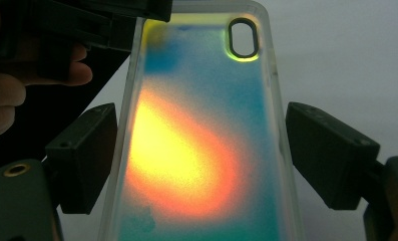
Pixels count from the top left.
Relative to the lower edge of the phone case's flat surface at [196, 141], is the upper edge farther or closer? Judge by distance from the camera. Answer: farther
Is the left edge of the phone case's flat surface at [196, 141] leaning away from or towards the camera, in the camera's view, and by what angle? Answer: 3° towards the camera
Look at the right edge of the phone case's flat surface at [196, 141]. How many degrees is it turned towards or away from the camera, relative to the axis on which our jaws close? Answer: 0°
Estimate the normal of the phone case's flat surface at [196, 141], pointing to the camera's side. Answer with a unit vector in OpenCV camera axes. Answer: (0.06, -0.43, -0.90)
